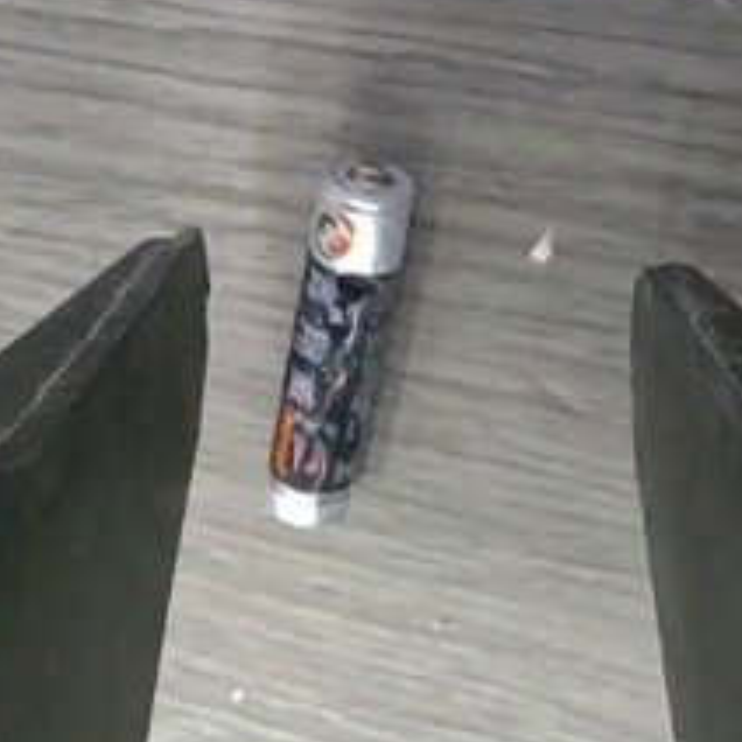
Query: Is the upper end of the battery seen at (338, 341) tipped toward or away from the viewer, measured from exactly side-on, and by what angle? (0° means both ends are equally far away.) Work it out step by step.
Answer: Ends: upper (375, 162); lower (301, 526)
Axis, lower to upper (right, down, forward): x=0.18, y=-0.85, z=-0.50
Result: 30° toward the viewer
